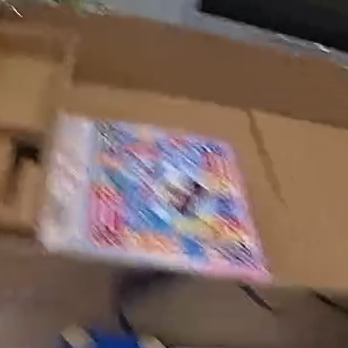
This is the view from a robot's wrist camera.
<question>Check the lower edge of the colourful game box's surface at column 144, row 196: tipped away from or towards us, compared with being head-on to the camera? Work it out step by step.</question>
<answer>Normal (right, down, forward): (0.24, -0.84, -0.48)
Result: towards</answer>
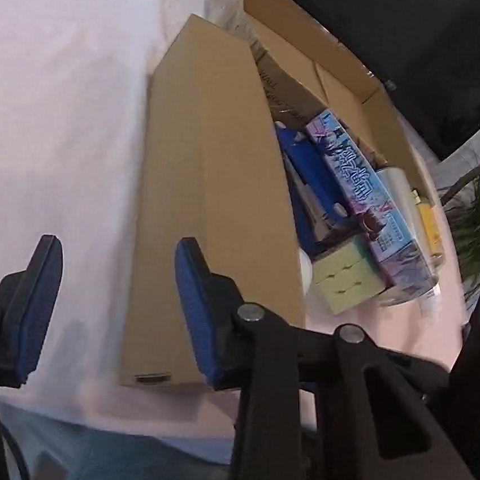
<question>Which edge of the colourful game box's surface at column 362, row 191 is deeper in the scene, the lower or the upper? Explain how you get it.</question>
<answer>Normal (right, down, forward): (-0.60, -0.36, -0.72)
Result: upper</answer>
